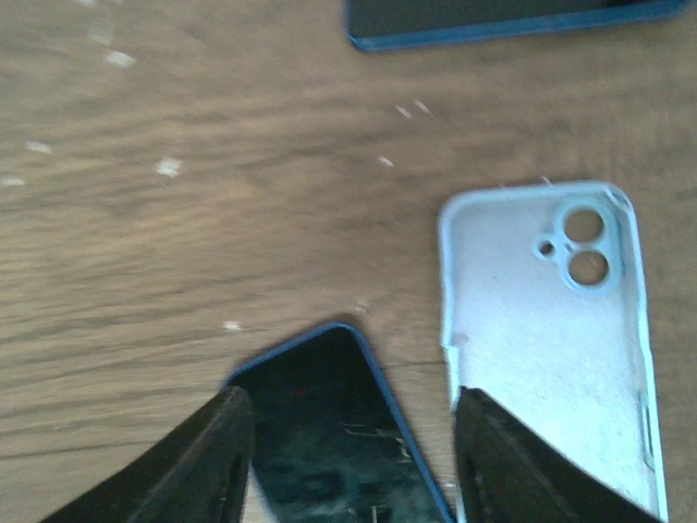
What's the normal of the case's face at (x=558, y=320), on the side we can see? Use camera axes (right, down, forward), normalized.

(-0.14, -0.09, -0.99)

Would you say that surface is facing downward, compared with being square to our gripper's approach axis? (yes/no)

No

